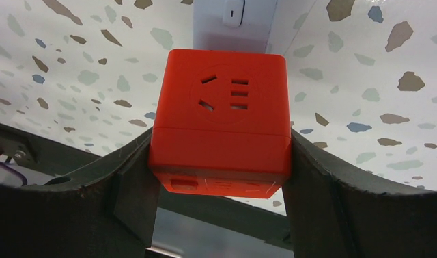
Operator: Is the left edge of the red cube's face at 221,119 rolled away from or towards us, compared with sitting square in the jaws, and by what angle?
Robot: 2° towards us
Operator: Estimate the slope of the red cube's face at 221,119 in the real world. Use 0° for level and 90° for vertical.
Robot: 73°
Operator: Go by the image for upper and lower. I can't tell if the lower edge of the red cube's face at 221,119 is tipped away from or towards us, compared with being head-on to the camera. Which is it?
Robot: towards us
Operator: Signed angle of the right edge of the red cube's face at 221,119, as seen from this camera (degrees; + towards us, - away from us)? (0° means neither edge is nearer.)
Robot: -1
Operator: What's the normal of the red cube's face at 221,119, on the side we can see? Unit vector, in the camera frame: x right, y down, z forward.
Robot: x=0.01, y=-0.32, z=-0.95
